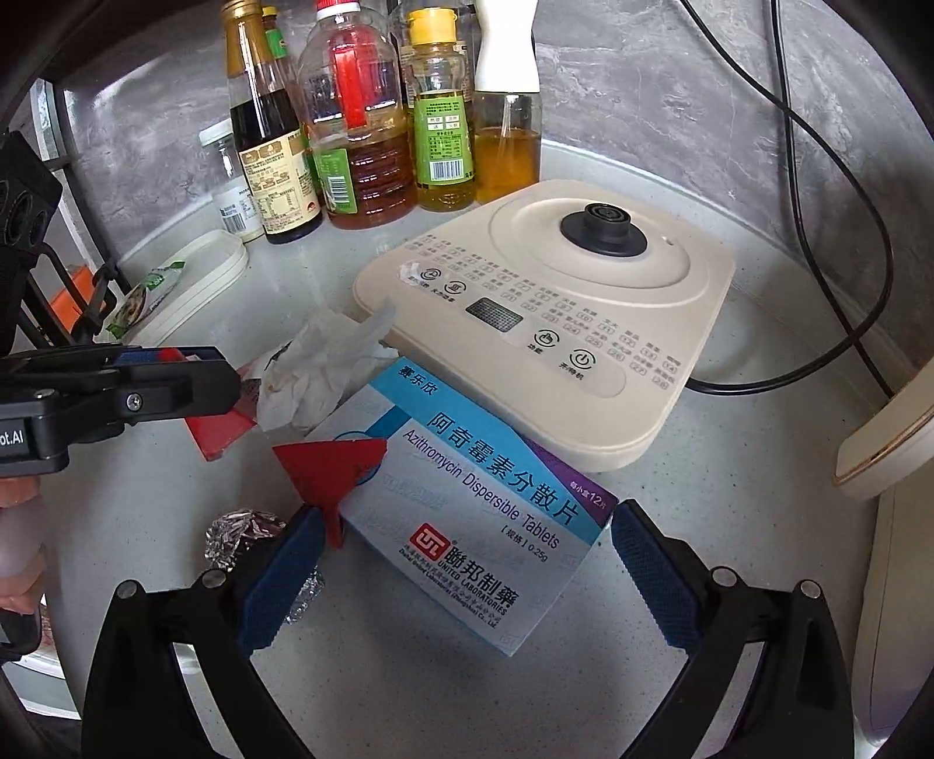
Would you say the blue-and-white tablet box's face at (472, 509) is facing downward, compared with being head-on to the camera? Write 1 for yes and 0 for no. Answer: 0
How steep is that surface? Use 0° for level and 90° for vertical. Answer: 2 degrees
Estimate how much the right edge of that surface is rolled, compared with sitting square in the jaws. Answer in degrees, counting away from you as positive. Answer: -1
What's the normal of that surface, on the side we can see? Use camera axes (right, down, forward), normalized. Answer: [-0.01, -0.62, -0.79]
